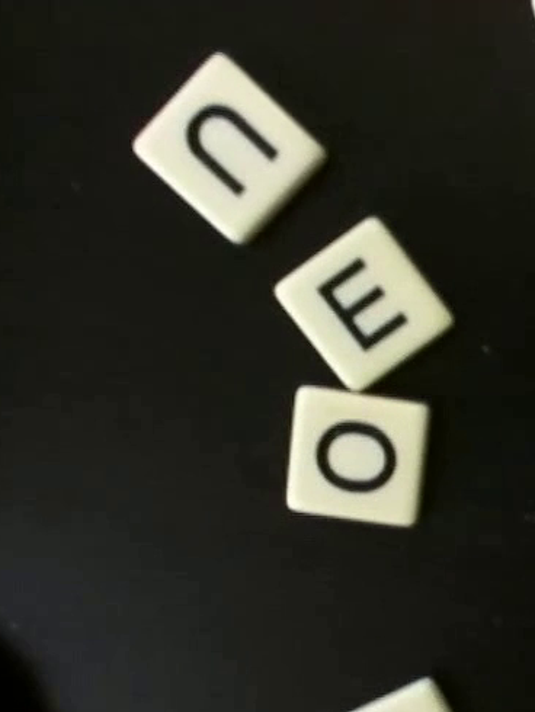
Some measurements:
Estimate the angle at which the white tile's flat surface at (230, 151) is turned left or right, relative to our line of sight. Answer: Left by 19 deg
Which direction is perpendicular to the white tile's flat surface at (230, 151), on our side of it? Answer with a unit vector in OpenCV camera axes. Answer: [-0.30, 0.04, -0.95]
